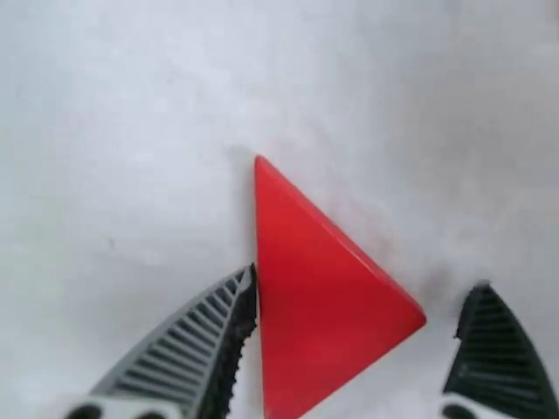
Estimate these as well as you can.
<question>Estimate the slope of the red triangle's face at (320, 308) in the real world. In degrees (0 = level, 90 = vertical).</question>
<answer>4 degrees.</answer>
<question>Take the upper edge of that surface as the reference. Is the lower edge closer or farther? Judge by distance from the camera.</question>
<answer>Farther.</answer>
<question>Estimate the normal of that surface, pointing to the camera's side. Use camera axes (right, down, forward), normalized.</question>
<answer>x=-0.13, y=0.35, z=-0.93</answer>
